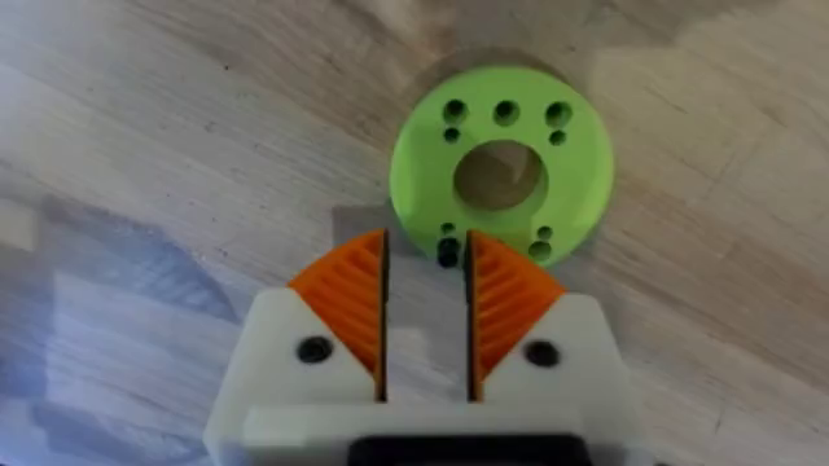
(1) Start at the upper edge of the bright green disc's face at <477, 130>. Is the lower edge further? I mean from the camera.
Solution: Yes
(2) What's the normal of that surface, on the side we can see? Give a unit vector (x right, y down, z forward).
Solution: (-0.07, 0.43, -0.90)
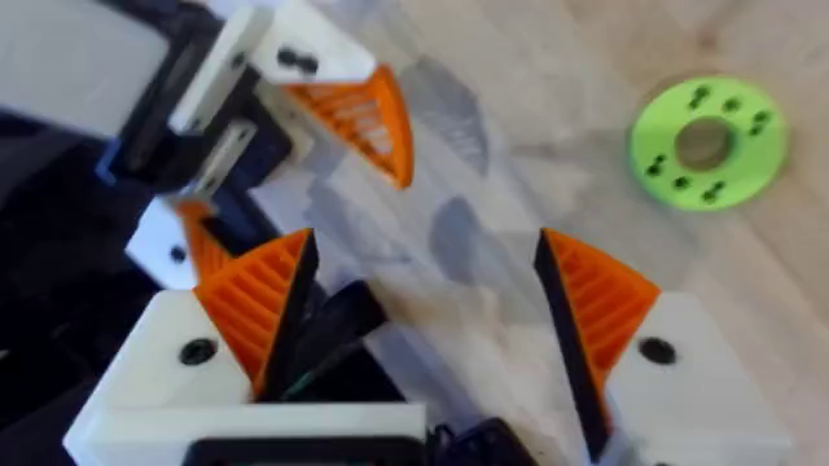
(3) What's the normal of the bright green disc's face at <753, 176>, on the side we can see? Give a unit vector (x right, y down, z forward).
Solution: (-0.33, 0.19, -0.92)
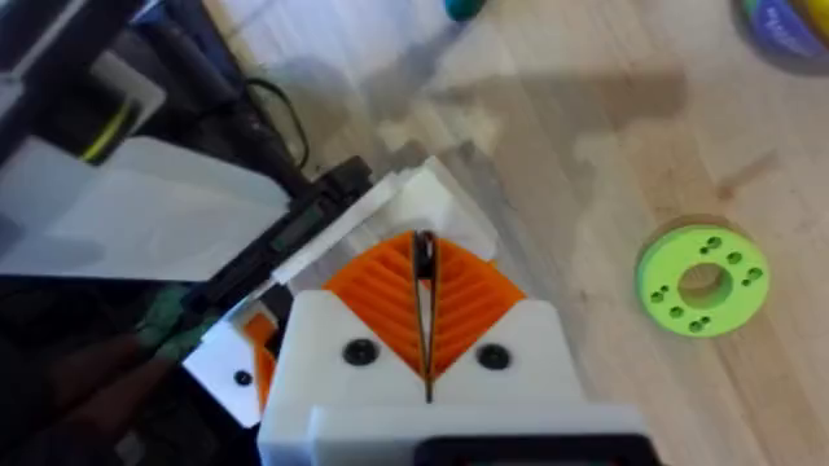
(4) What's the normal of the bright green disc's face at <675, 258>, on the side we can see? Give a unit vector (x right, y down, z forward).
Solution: (-0.20, 0.29, -0.94)
